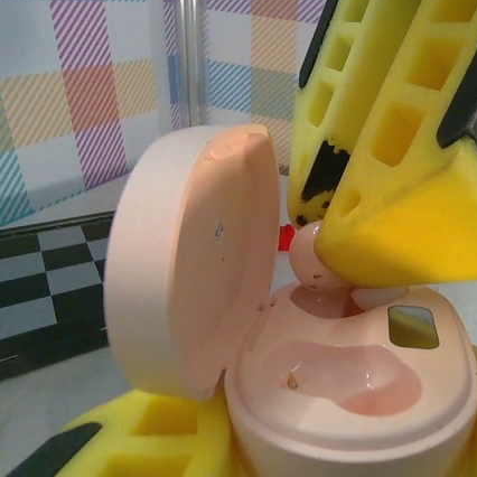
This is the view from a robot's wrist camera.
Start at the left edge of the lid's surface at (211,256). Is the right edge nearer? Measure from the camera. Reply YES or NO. NO
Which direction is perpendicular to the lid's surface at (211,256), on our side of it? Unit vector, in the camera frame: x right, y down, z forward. [0.95, 0.03, -0.30]
